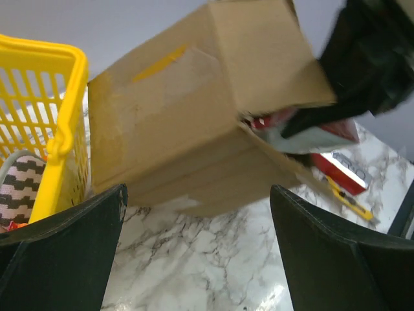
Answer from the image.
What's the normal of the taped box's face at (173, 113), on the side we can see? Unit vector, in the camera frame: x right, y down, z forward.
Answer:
(-0.50, -0.29, -0.82)
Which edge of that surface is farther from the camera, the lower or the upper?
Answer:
the upper edge
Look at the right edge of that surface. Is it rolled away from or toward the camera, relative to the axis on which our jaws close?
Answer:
toward
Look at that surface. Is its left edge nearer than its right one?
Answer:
no
